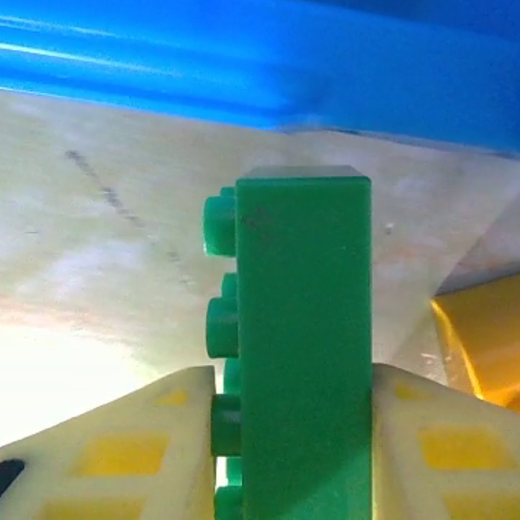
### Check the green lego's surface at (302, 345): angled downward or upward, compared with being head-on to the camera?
Downward.

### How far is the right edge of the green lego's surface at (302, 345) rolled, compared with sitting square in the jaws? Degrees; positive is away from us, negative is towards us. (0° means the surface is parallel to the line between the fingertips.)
2

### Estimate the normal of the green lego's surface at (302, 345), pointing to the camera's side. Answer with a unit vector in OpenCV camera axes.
x=-0.02, y=0.20, z=-0.98

